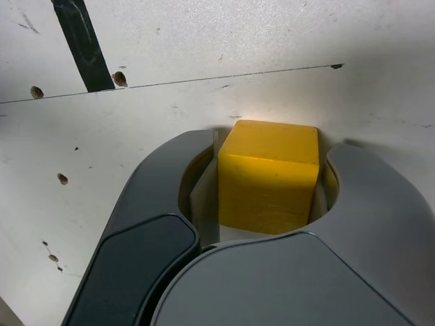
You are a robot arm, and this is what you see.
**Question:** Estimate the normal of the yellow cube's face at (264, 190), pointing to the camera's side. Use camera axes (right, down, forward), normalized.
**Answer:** [-0.27, 0.42, -0.87]

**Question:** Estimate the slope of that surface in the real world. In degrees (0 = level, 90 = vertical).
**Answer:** 3°

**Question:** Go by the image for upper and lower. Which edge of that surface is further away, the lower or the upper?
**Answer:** Lower

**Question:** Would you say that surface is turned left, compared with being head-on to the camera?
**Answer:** Yes

